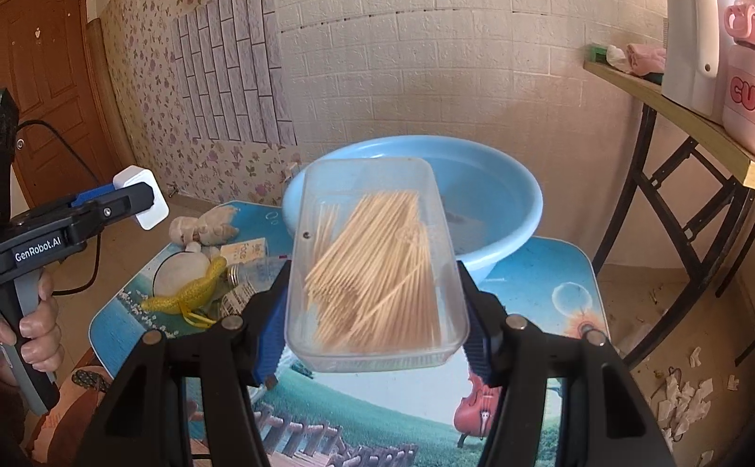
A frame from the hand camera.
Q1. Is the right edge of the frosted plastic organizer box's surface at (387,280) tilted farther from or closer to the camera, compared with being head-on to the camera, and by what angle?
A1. 4° closer.

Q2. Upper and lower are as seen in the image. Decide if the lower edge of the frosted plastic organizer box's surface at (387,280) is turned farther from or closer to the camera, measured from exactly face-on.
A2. Closer.

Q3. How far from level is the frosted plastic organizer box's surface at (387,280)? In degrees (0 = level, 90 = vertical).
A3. 9°.

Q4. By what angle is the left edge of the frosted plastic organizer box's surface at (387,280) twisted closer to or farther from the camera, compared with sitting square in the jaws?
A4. 5° farther.

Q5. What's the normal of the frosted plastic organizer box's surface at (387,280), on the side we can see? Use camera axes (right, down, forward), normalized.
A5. [-0.08, -0.69, -0.72]

